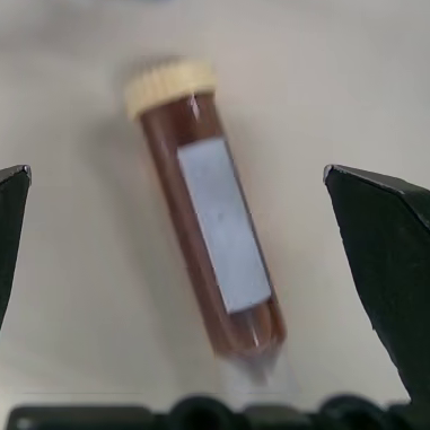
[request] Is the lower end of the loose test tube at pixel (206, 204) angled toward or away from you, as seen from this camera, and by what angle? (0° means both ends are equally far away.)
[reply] 0°.
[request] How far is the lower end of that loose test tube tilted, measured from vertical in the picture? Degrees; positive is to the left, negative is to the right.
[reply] -18
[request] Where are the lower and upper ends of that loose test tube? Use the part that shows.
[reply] (254, 355) and (162, 65)
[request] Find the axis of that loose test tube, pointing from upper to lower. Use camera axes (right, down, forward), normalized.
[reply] x=0.29, y=0.96, z=0.03
